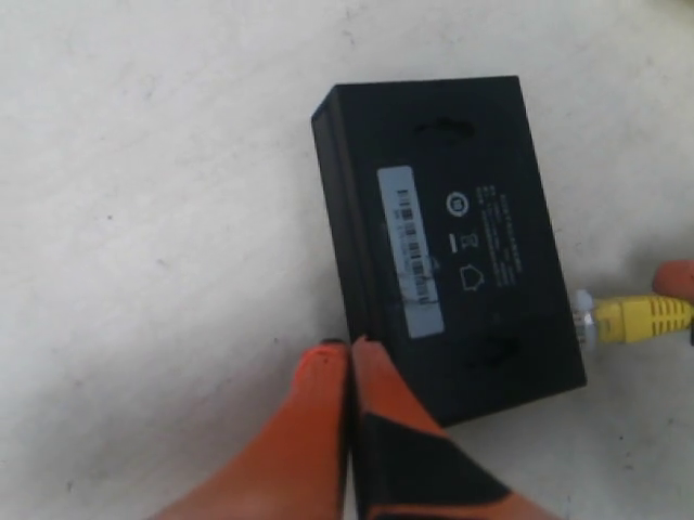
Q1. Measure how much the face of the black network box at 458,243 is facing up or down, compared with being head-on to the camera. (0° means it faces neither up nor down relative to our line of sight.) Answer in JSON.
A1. {"direction": "up", "degrees": 9}

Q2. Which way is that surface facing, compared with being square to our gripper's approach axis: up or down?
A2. up

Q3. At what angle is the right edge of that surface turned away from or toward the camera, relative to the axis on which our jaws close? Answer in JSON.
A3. {"direction": "away", "degrees": 19}

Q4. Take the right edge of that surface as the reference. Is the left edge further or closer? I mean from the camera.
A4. closer

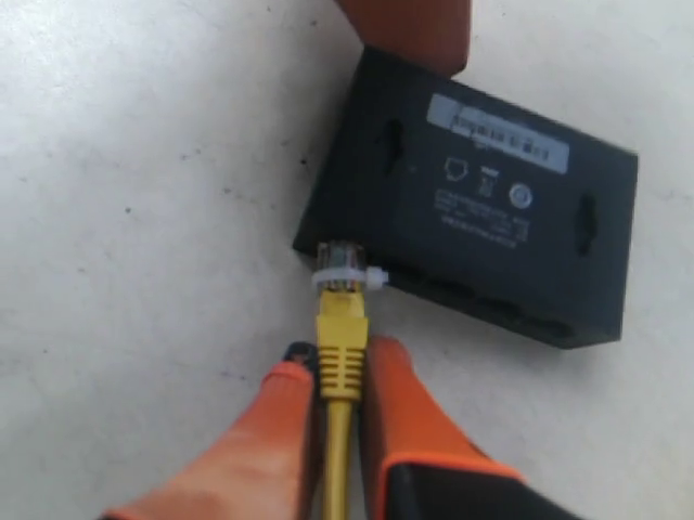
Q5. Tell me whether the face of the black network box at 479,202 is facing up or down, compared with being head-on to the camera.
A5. up

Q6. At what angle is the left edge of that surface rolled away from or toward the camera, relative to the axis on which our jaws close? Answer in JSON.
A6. {"direction": "toward", "degrees": 10}

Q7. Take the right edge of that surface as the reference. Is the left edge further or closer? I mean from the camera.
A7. closer

